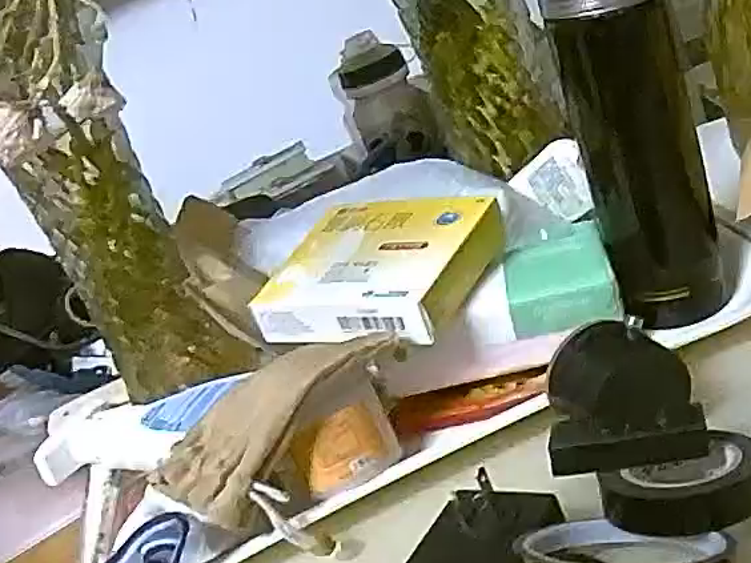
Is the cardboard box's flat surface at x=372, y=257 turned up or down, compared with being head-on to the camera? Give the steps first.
Normal (right, down, forward): (-0.34, -0.79, -0.51)
Result: Up

